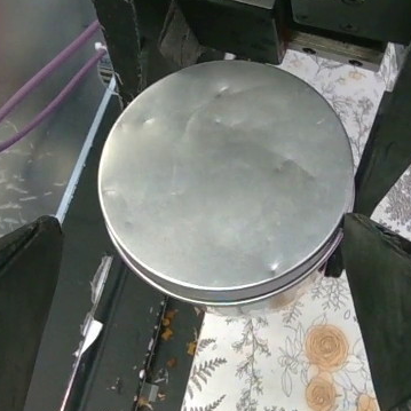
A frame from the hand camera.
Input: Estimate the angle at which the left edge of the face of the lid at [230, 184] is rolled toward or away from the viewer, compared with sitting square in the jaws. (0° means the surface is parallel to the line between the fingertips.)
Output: Away by 6 degrees.
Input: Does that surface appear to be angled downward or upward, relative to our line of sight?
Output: Up.
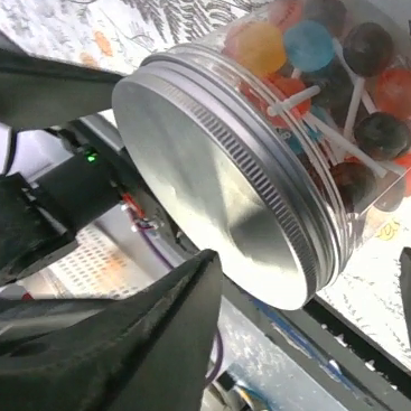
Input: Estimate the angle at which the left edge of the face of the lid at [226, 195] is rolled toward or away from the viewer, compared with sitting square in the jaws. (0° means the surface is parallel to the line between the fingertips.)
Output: Away by 41 degrees.
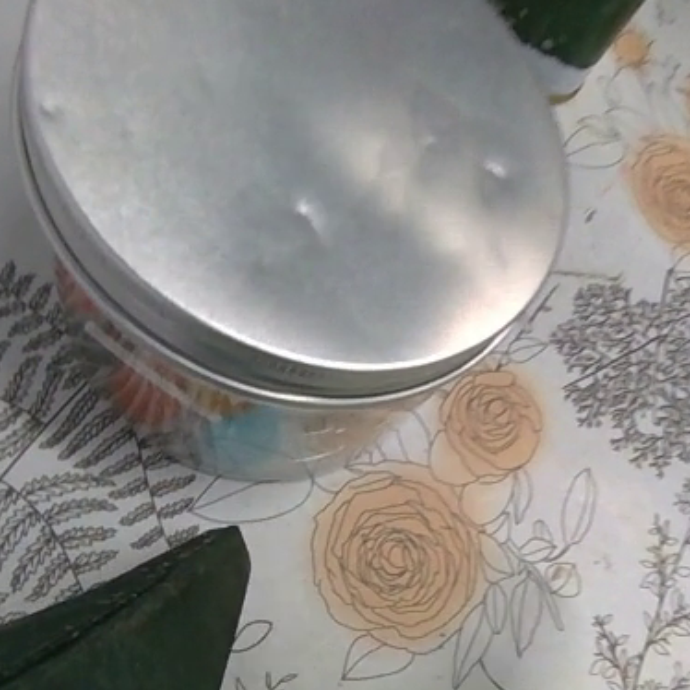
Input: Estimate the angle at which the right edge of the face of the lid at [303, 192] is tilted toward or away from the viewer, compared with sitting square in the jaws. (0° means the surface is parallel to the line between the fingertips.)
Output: Away by 22 degrees.
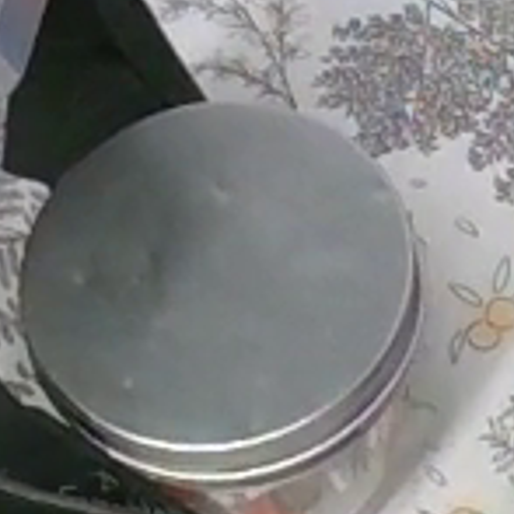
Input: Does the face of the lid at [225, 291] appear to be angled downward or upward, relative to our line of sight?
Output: Up.
